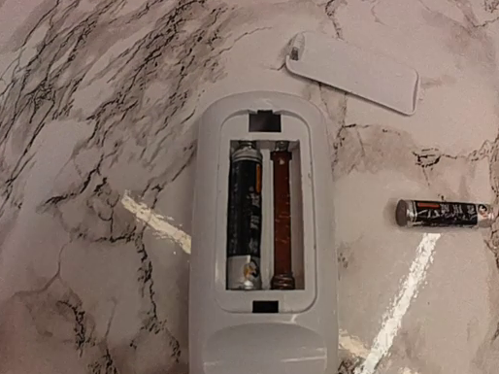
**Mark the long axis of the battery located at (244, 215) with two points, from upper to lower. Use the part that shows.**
(246, 141) and (243, 289)

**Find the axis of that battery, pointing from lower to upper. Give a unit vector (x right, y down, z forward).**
[0.02, -0.93, 0.36]

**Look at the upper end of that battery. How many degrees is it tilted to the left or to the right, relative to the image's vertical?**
1° right.

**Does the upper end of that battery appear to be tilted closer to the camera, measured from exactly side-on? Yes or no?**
No.

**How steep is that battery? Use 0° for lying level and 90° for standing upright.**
2°.

